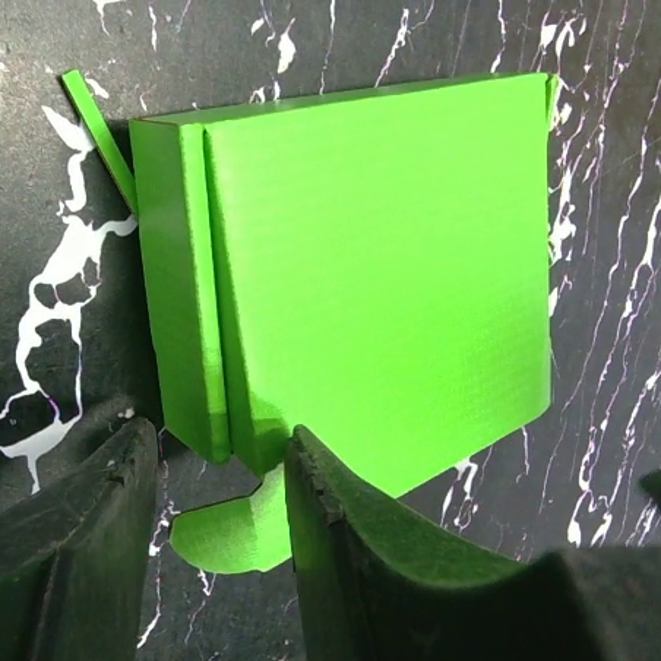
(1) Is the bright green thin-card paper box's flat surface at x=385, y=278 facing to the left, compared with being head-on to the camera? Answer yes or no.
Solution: No
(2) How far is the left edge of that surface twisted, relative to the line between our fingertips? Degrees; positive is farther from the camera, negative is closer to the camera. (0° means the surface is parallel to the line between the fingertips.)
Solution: -33
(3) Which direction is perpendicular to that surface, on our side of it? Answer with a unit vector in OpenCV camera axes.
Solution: [0.67, 0.15, -0.73]
